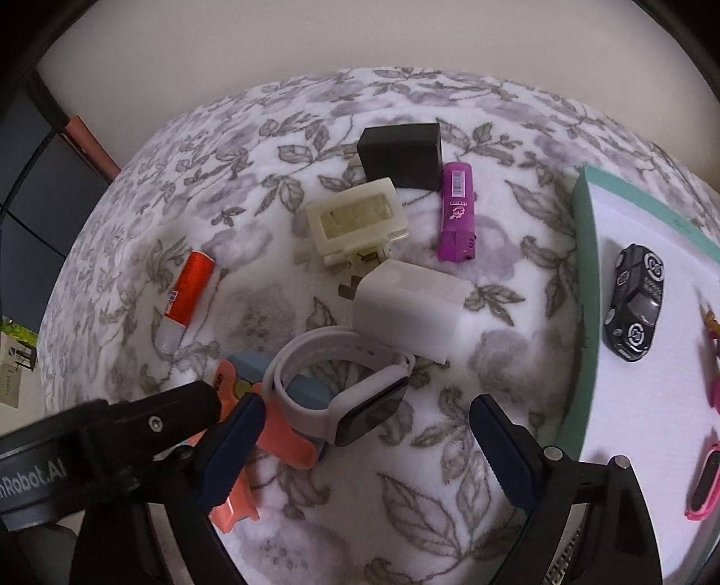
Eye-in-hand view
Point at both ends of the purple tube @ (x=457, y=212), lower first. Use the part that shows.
(x=457, y=262) and (x=456, y=162)
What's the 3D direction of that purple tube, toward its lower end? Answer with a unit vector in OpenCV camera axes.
[-0.19, 0.90, -0.38]
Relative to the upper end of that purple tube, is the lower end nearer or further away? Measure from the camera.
nearer
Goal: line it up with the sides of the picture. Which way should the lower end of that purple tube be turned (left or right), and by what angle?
0°
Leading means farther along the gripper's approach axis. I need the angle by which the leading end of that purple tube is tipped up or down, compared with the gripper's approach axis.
57° up
